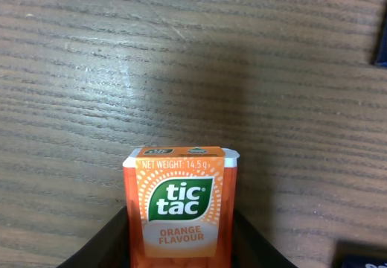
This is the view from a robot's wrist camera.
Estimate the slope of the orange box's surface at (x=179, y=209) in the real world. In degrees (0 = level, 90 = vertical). 1°.
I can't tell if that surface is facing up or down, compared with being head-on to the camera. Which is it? Down.
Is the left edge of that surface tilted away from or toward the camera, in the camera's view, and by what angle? Toward the camera by 1°.
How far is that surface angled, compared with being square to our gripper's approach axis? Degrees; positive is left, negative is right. -4
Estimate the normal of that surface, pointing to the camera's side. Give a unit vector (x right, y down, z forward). x=0.07, y=0.14, z=-0.99
